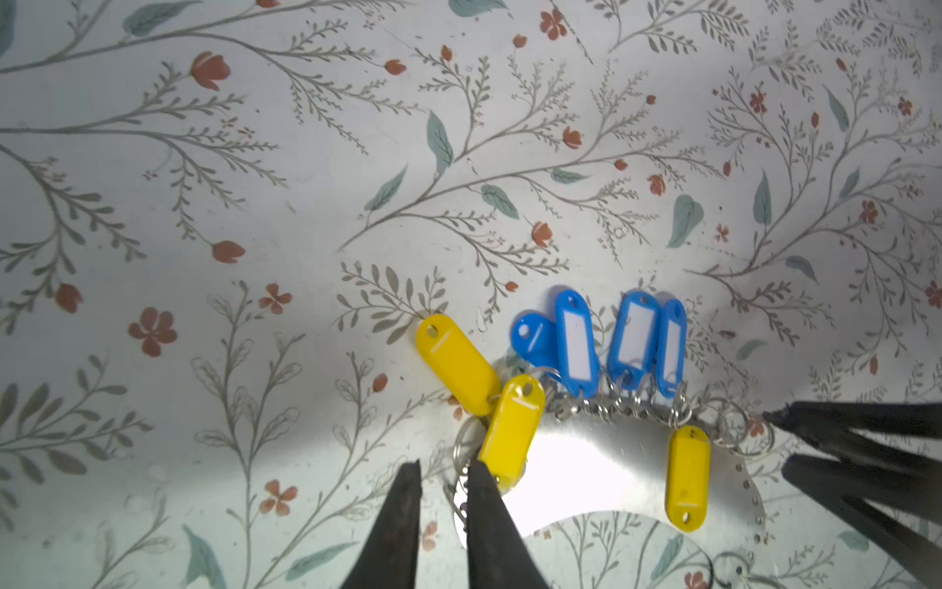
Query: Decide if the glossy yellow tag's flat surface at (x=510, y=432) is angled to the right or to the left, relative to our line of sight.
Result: Right
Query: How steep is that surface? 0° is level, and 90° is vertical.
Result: 2 degrees
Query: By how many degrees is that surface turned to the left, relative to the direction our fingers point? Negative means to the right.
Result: -14
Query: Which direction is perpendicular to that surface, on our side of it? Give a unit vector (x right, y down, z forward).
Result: x=0.30, y=-0.04, z=-0.95
